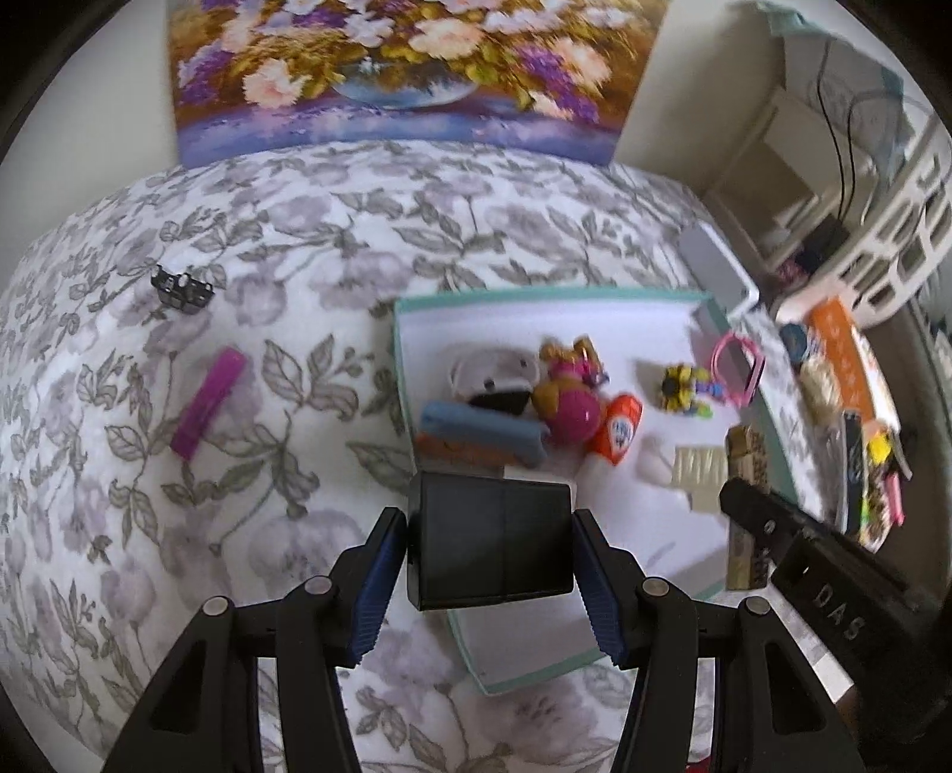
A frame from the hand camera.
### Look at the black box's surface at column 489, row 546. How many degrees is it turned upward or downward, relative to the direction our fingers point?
up by 37°

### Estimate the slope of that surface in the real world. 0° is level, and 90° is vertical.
5°

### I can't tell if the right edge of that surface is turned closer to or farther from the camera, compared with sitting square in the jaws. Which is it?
farther

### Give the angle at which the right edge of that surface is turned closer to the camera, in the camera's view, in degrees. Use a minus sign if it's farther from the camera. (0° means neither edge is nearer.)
-17

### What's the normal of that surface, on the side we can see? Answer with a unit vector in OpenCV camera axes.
x=0.26, y=-0.44, z=-0.86

